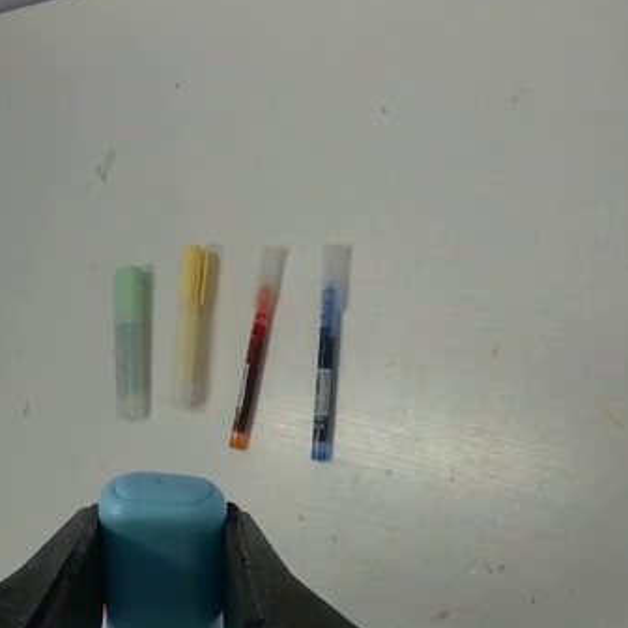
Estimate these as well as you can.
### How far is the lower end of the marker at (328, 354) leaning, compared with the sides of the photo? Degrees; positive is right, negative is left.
-4

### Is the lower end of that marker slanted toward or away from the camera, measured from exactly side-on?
toward

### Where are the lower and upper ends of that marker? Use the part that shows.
(320, 461) and (336, 245)

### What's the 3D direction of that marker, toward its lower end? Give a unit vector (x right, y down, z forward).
(-0.06, 0.95, -0.32)

